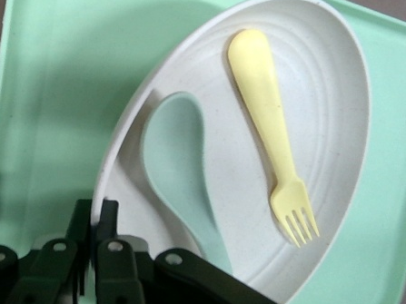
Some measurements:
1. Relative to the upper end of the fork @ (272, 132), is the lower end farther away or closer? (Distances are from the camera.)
farther away
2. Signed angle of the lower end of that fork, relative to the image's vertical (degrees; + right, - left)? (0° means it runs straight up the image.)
16
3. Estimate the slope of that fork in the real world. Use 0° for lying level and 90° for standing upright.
3 degrees
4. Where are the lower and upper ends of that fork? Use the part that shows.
(304, 245) and (243, 30)
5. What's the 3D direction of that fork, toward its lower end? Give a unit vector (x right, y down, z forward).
[0.28, 0.81, 0.52]
